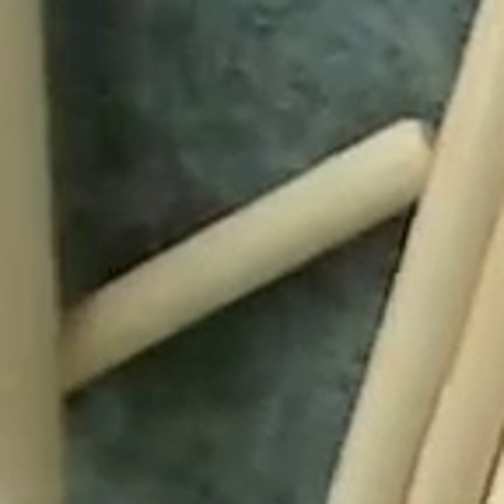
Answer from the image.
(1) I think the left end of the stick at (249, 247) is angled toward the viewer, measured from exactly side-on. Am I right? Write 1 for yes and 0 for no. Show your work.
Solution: Ends: left (46, 360); right (437, 145)
Axis, right to left (right, down, forward): (-0.70, 0.45, 0.56)
Result: 0
